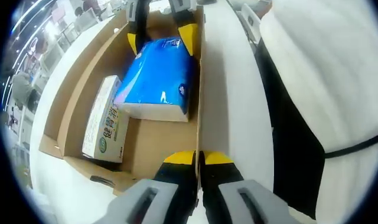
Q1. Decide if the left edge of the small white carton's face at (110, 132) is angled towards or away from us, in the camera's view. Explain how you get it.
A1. Normal (right, down, forward): x=0.99, y=0.01, z=-0.13
Result: Towards

